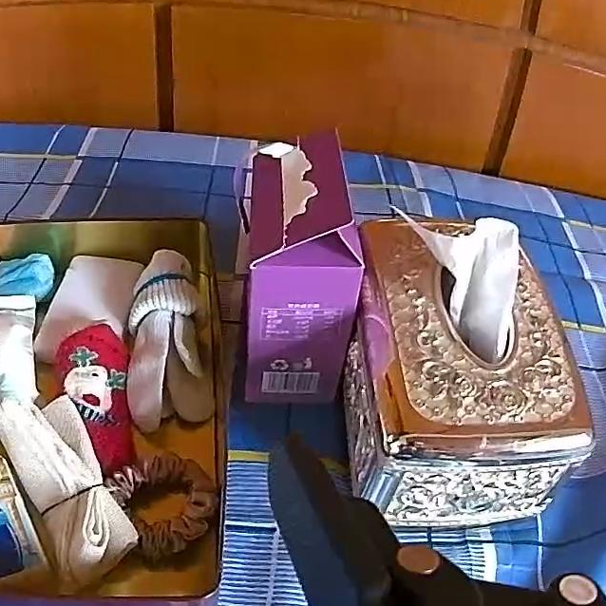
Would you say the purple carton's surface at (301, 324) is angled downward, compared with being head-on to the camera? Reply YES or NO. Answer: YES
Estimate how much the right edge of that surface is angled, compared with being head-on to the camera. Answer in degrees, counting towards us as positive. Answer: -6
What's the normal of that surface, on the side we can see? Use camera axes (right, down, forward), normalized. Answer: x=0.08, y=0.70, z=-0.71
